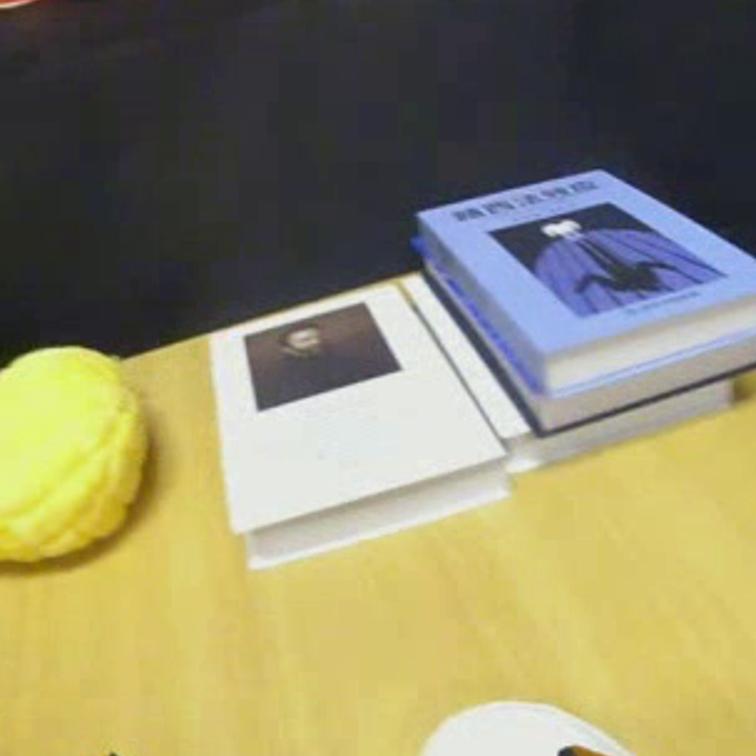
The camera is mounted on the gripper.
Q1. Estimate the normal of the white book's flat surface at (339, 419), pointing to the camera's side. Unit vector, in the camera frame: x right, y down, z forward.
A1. [-0.23, -0.81, -0.54]

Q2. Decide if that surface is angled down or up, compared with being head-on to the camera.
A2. Up.

